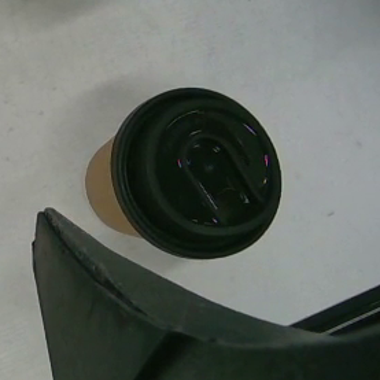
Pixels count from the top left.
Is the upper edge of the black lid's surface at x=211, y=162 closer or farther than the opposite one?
farther

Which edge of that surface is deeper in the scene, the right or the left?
the right edge

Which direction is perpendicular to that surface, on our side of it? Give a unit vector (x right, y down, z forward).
[0.46, -0.15, -0.87]

